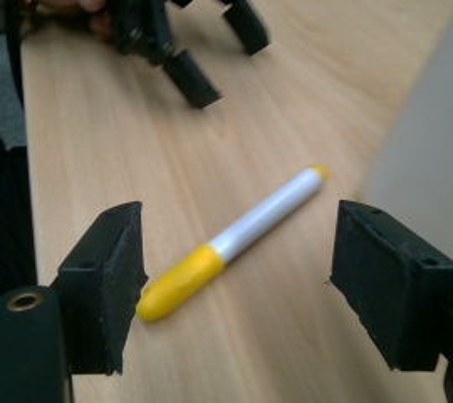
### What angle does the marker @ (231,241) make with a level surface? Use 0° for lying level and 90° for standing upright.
0°

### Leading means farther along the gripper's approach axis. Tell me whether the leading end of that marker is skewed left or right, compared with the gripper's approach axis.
right

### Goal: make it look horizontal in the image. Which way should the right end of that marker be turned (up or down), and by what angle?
turn it down by 38°

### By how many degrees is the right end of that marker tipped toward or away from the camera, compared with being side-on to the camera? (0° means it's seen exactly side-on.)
away from the camera by 26°

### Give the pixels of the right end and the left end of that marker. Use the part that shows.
(324,168) and (137,314)

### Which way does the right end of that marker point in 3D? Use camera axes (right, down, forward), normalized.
[0.73, -0.52, 0.44]

